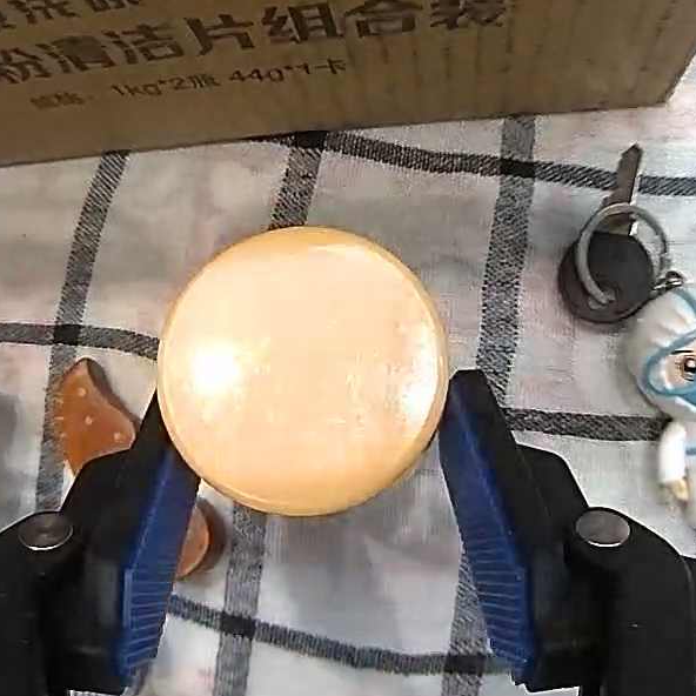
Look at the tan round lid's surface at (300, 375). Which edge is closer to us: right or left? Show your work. Normal (right, down, forward): [-0.13, -0.19, -0.97]
Result: The right edge.
